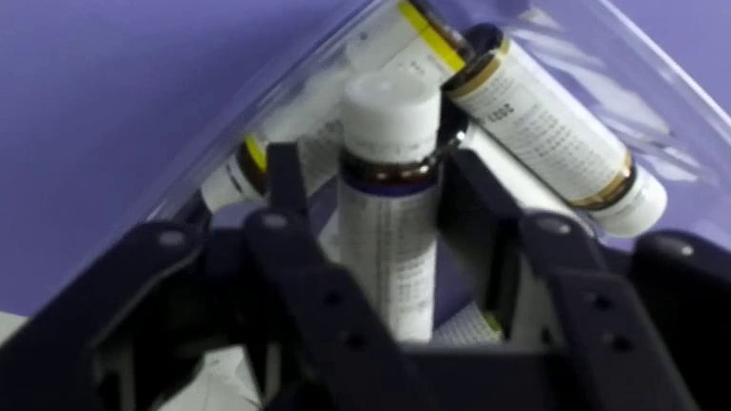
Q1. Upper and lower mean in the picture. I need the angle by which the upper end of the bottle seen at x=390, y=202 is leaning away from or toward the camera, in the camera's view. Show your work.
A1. Ends: upper x=386, y=70; lower x=395, y=341
Axis, lower to upper (right, down, forward): [-0.03, -0.89, -0.46]
Result: 28 degrees toward

